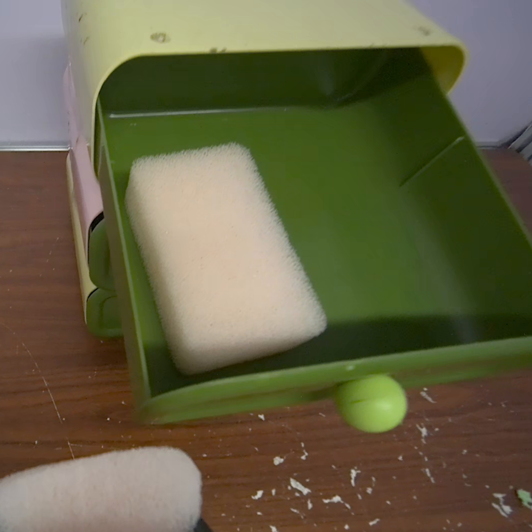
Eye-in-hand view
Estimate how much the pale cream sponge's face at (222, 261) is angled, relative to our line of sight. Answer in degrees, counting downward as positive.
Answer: -29
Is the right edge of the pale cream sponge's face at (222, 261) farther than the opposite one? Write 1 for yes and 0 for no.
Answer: 1
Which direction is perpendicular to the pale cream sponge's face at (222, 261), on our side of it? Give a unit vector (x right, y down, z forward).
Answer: x=0.46, y=-0.44, z=-0.77
